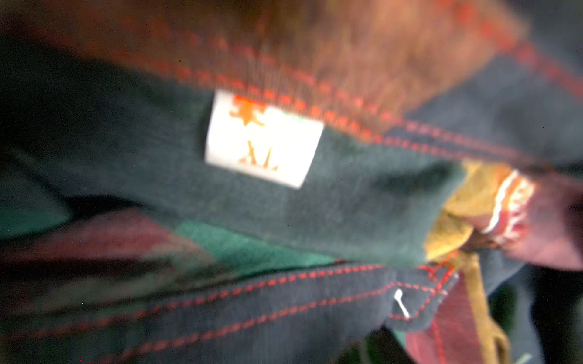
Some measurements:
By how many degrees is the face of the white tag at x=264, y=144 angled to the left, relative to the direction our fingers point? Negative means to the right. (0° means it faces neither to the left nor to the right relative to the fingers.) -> -3
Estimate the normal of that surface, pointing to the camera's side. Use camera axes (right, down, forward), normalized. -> (0.06, 0.28, -0.96)
